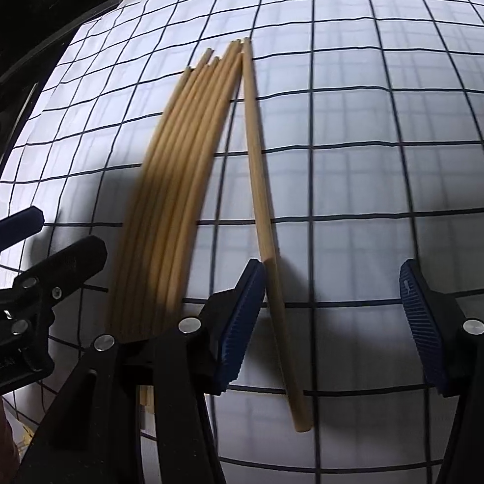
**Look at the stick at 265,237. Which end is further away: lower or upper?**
upper

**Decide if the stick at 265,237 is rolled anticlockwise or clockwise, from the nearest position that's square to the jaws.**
anticlockwise

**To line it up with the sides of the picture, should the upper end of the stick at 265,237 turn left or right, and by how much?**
turn it right by 8 degrees

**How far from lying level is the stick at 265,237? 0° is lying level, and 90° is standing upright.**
0 degrees

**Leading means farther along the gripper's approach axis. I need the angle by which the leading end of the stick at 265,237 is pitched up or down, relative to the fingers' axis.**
up by 51 degrees

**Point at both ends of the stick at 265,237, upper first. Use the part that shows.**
247,38 and 305,431

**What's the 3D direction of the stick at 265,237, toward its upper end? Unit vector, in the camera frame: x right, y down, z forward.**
x=-0.10, y=-0.94, z=0.31

